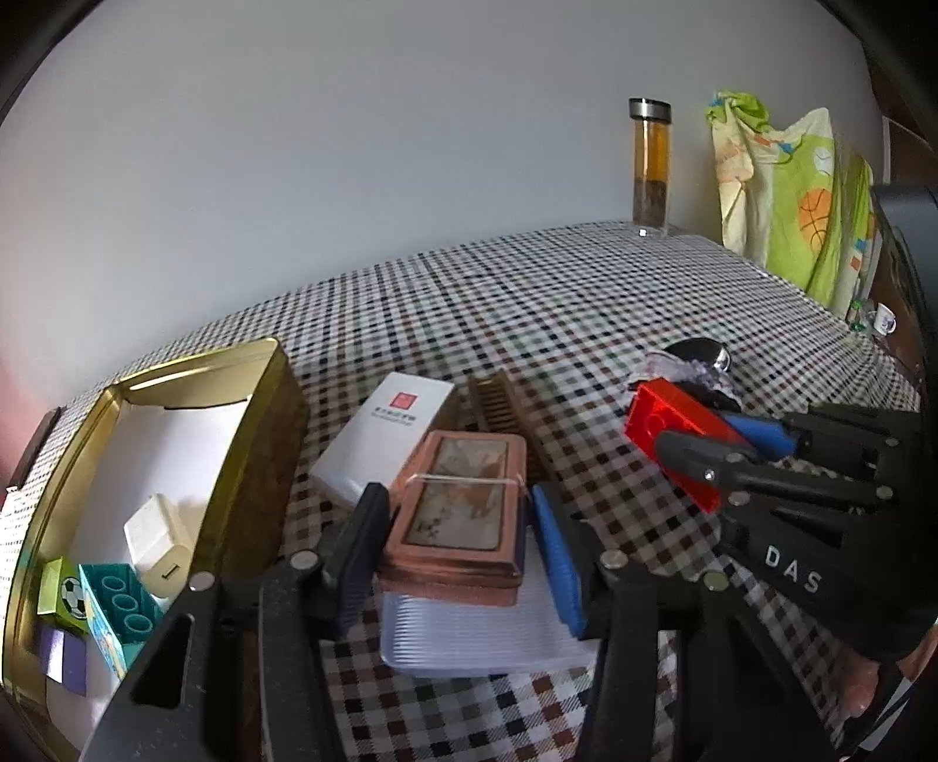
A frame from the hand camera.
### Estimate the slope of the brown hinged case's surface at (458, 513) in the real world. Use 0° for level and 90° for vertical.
9 degrees

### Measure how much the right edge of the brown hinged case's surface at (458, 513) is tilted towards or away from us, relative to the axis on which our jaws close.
towards by 5 degrees

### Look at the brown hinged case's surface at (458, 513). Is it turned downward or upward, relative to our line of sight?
up

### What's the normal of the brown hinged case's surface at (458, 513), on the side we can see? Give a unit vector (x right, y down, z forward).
(-0.05, -0.87, -0.50)

